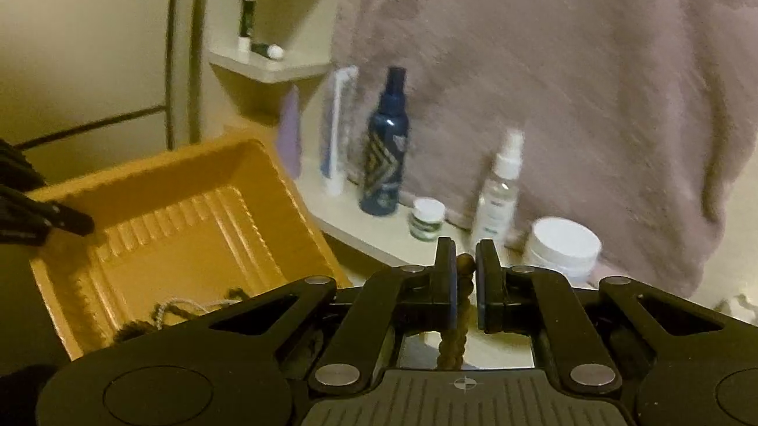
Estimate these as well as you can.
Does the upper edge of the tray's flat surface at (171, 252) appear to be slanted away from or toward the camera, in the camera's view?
away from the camera

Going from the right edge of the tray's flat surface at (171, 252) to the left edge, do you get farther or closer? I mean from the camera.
closer

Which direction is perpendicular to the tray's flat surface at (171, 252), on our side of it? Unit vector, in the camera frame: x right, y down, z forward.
(0.58, -0.36, -0.74)

